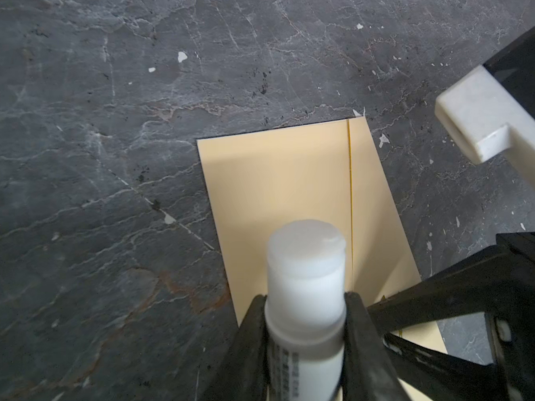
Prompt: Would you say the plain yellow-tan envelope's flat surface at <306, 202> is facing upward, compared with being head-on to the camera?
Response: yes

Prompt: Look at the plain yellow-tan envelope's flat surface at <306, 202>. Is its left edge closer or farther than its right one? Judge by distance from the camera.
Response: closer

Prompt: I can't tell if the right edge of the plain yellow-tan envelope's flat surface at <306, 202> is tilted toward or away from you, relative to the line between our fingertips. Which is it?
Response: away

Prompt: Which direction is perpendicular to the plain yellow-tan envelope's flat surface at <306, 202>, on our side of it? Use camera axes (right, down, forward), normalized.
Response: [0.30, -0.19, -0.94]

